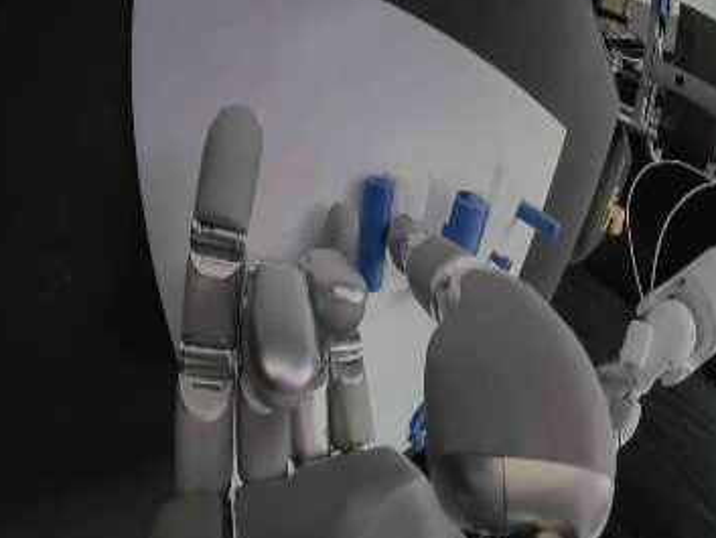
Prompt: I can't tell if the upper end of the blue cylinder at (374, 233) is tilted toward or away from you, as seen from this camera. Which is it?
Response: toward

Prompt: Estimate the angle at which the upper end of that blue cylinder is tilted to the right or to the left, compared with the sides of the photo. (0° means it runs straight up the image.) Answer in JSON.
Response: {"direction": "right", "degrees": 5}

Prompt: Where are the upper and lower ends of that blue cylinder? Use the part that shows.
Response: (379, 175) and (369, 290)

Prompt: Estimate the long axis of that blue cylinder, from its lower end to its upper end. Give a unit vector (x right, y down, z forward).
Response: (0.08, -0.88, -0.47)

